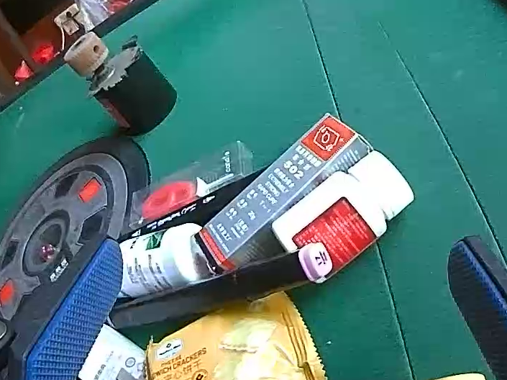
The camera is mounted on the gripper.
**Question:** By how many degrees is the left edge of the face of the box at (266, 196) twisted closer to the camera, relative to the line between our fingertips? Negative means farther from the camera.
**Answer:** -29

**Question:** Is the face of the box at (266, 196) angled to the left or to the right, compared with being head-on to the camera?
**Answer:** to the left

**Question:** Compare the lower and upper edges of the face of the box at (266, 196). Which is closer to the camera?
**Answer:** the lower edge

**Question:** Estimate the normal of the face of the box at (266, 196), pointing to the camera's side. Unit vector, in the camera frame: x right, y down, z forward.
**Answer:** (-0.53, -0.53, -0.66)

